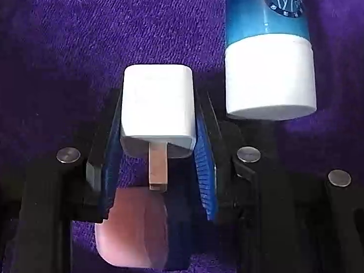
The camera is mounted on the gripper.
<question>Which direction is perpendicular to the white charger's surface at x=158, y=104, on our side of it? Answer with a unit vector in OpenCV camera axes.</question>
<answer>(0.01, -0.24, -0.97)</answer>
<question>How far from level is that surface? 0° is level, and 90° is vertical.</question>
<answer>9°</answer>
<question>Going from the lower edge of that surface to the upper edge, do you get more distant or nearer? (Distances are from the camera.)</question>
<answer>more distant</answer>
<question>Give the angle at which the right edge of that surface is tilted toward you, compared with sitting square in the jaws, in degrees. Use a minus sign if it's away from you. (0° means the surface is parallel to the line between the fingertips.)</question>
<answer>4</answer>
